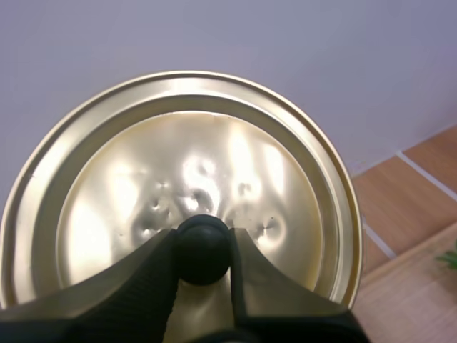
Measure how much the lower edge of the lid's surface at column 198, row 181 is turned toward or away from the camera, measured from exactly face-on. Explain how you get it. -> Normal (right, down, forward): [0.12, -0.14, -0.98]
Result: 6° toward the camera
